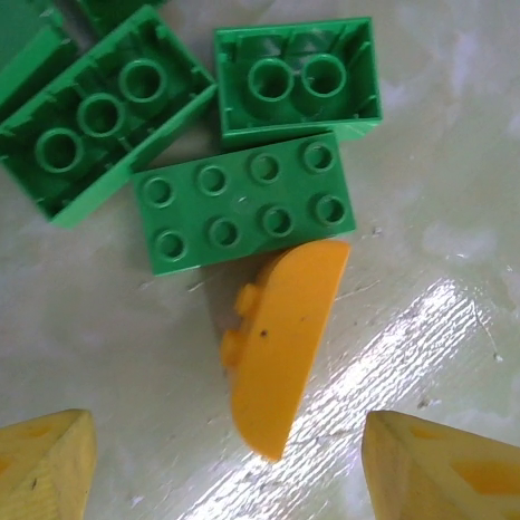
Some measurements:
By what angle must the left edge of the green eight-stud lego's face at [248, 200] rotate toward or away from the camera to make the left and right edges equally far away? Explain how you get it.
Normal (right, down, forward): [0.12, -0.01, -0.99]
Result: Turn it away from the camera by 6 degrees

